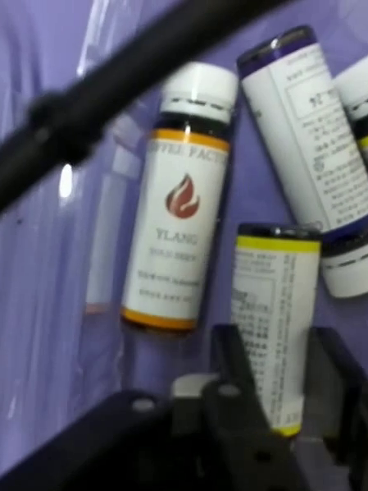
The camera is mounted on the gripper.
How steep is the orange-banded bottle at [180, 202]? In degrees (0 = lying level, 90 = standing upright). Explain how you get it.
Ends: lower [157, 331]; upper [204, 63]
Axis, upper to lower (right, down, forward): (-0.18, 0.98, 0.05)
Up: (0.07, 0.08, -0.99)
Result: 1°

